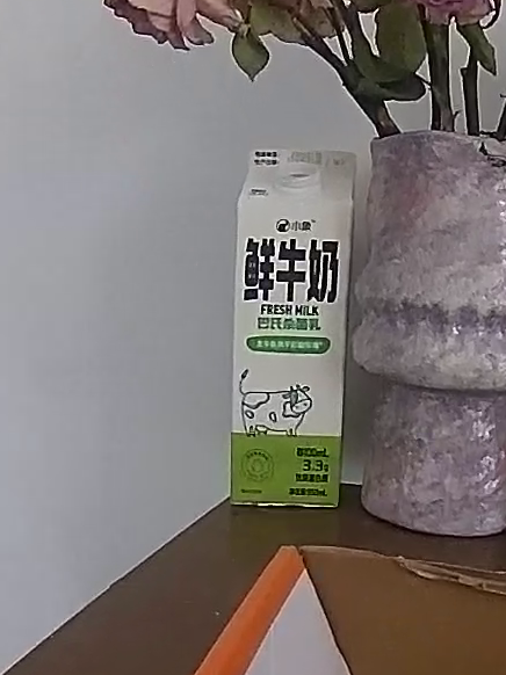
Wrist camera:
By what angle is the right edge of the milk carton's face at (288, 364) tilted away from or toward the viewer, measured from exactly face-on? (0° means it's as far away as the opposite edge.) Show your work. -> Normal (right, down, forward): (-0.12, 0.09, -0.99)
Result: 5 degrees toward
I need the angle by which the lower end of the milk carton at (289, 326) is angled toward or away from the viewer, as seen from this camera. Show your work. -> Ends: lower (285, 505); upper (297, 149)
Axis, upper to lower (right, down, forward): (-0.01, 1.00, 0.09)
Result: 5 degrees away
